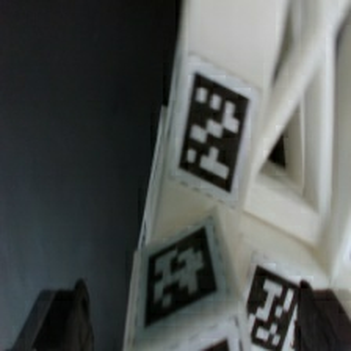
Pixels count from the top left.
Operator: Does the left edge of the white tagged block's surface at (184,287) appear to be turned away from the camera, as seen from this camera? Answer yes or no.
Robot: Yes
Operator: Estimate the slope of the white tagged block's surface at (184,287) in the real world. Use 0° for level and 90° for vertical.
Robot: 89 degrees
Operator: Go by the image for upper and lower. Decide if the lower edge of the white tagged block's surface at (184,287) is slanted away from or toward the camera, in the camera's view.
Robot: Toward
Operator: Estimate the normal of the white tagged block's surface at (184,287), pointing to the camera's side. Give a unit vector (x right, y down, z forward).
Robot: x=-0.29, y=-0.88, z=-0.37
